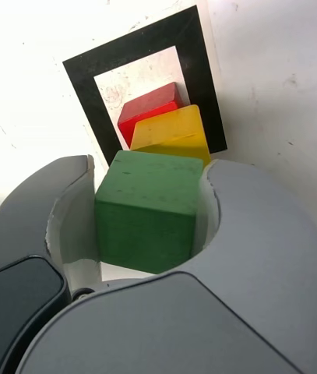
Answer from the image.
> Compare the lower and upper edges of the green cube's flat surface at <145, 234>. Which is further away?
Lower.
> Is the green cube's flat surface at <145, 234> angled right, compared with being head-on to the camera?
No.
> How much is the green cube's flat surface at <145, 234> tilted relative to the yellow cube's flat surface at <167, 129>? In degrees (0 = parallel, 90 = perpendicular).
79 deg.
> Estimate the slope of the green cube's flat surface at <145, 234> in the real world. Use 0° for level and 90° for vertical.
8 deg.
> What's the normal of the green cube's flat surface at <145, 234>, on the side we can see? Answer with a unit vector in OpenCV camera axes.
x=-0.14, y=0.50, z=-0.86
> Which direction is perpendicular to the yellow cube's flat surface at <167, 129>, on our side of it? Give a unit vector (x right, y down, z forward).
x=-0.27, y=-0.74, z=-0.61
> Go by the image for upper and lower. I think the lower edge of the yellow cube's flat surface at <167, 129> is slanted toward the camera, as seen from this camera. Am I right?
Yes.
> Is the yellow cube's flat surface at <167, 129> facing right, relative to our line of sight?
No.
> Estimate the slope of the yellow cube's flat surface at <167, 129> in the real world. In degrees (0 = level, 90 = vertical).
85 deg.
